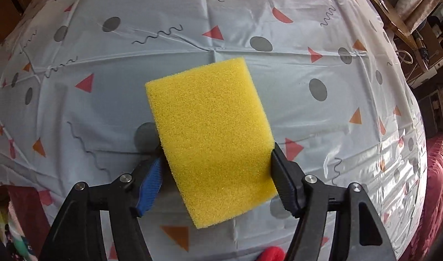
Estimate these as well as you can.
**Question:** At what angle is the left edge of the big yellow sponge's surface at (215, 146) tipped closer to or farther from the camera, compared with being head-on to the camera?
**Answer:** 7 deg closer

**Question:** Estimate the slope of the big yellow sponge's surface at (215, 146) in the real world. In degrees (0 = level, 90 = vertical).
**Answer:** 15 deg

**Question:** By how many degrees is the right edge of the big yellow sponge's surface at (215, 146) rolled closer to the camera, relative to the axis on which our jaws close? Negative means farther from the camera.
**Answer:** -7

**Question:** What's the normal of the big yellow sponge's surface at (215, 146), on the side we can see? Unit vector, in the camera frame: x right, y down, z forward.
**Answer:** (0.16, 0.05, -0.99)

